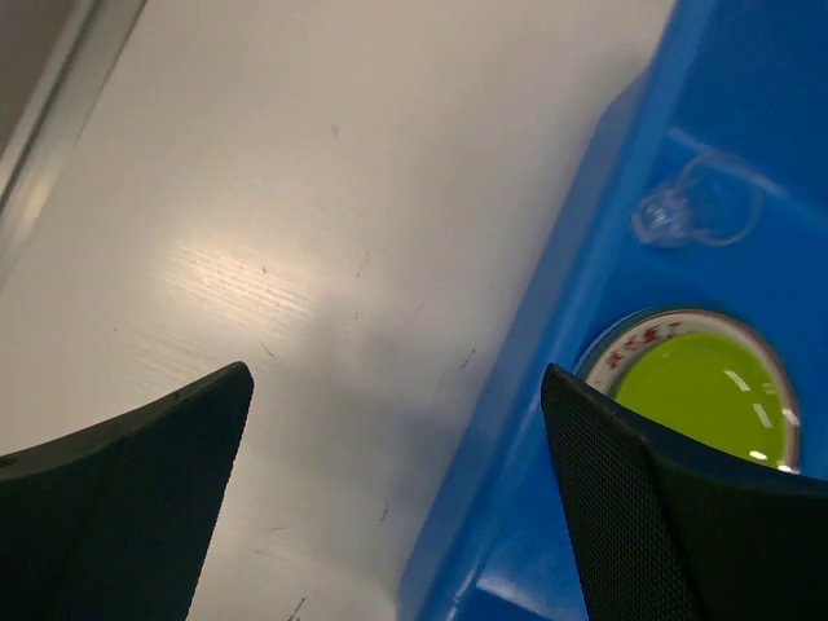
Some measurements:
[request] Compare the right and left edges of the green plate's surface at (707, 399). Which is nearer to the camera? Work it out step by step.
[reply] Normal (right, down, forward): (0.14, 0.04, -0.99)
Result: The left edge.
